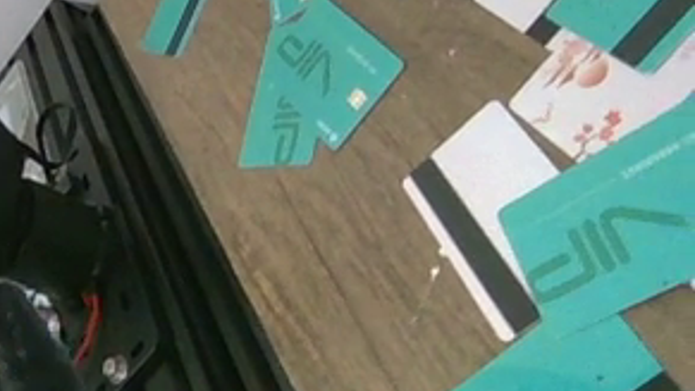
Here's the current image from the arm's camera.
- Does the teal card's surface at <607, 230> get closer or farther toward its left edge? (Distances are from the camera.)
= Farther.
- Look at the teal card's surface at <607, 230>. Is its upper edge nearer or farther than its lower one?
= Farther.
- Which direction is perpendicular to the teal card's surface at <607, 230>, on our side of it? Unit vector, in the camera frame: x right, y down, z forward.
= [-0.67, -0.33, -0.66]
